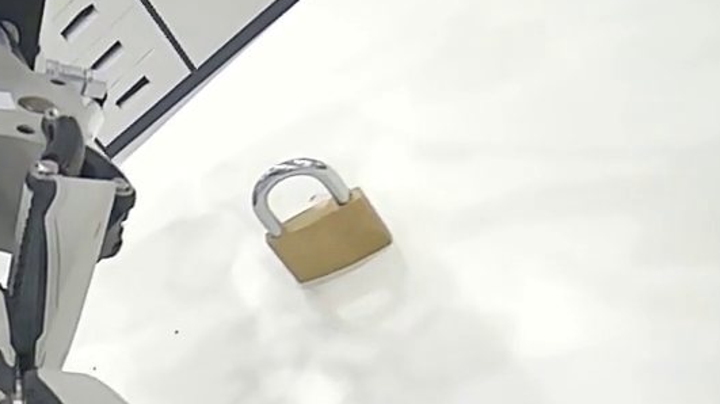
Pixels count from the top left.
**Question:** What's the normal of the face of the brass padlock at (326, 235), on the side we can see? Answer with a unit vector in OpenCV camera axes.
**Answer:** (0.05, 0.47, -0.88)

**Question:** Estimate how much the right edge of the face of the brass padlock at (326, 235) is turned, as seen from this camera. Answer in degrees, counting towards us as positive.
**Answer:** -1

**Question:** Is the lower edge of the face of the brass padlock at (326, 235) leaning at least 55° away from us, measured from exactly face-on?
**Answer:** no

